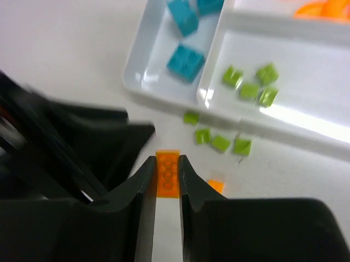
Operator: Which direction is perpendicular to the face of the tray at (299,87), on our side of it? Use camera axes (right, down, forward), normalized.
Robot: x=-0.31, y=-0.08, z=-0.95
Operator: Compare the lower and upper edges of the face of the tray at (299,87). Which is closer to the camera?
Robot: Lower.
